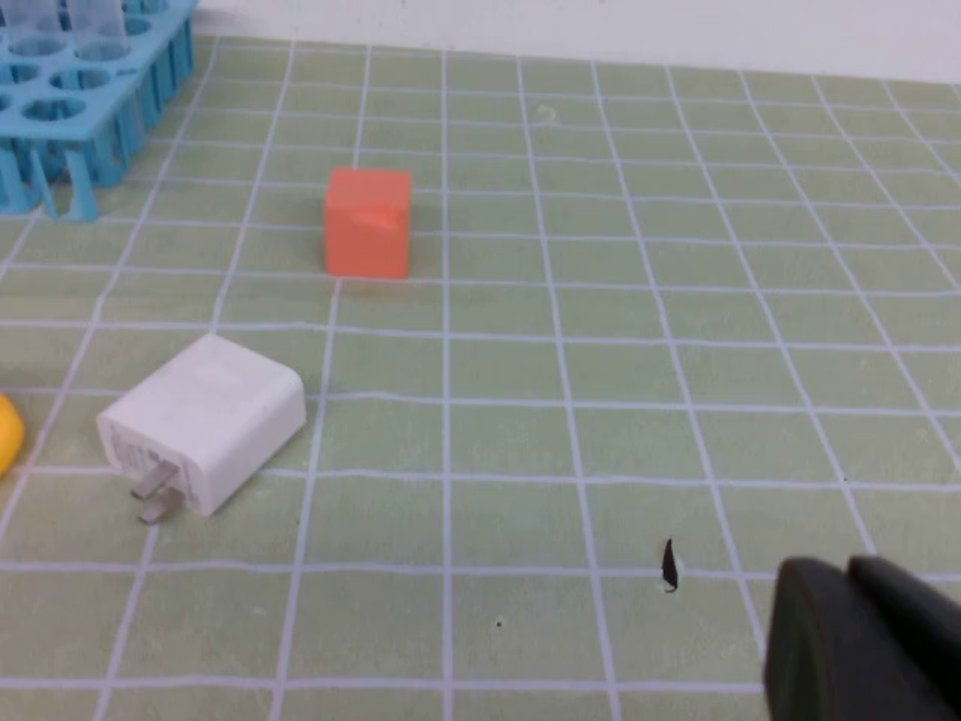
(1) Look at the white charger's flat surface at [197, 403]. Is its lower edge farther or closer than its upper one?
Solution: closer
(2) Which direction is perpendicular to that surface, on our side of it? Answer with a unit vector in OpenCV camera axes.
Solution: x=0.09, y=-0.76, z=-0.64
